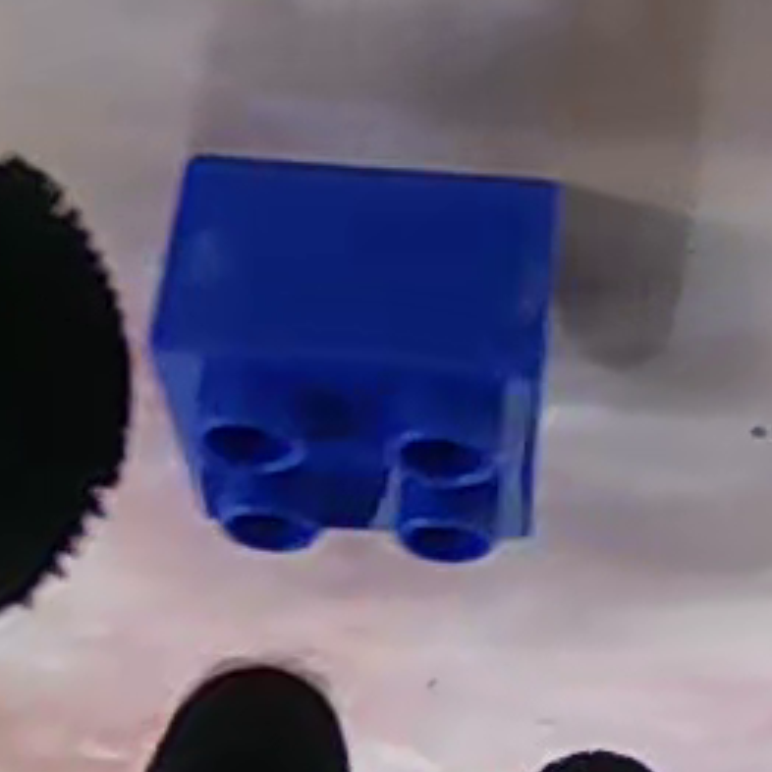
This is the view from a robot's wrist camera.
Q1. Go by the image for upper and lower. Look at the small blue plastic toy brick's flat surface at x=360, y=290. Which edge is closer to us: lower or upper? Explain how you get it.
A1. Normal (right, down, forward): (0.00, -0.64, -0.77)
Result: the lower edge

